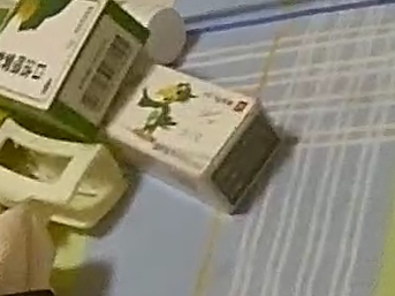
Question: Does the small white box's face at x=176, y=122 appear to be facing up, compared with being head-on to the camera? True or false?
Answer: True

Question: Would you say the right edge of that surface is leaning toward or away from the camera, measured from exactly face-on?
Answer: Toward

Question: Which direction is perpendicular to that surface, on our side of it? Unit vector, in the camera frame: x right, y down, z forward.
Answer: x=-0.52, y=-0.57, z=-0.64

